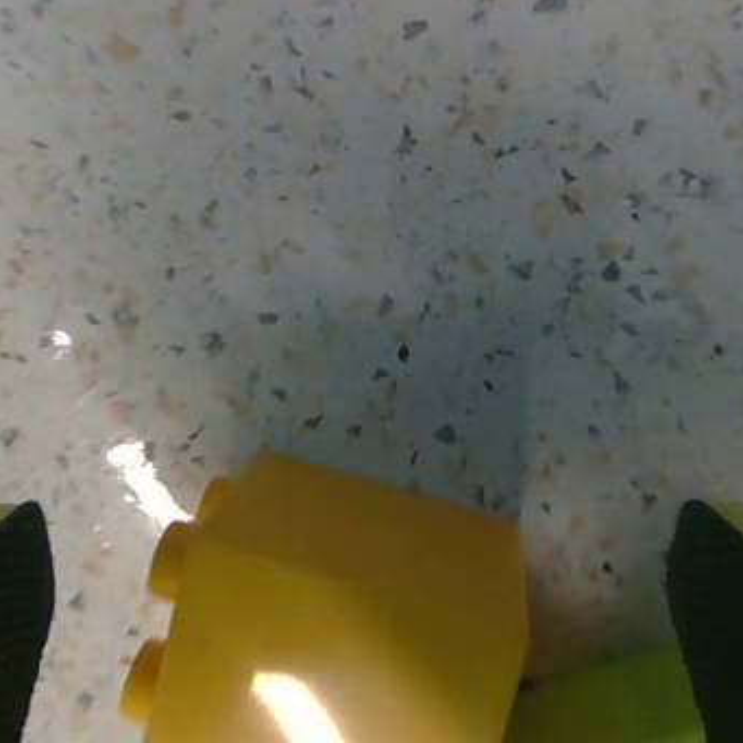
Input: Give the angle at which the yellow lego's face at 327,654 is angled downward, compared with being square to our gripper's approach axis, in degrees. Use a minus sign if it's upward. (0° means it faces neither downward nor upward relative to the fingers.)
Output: -28
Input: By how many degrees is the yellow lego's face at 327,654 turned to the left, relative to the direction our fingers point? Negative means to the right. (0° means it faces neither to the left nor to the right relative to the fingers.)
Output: 10
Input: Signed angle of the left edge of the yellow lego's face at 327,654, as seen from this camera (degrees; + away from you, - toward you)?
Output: 12
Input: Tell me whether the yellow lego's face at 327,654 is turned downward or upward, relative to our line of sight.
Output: down
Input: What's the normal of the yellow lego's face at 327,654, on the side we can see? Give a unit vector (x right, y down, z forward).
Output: (-0.14, 0.13, -0.98)
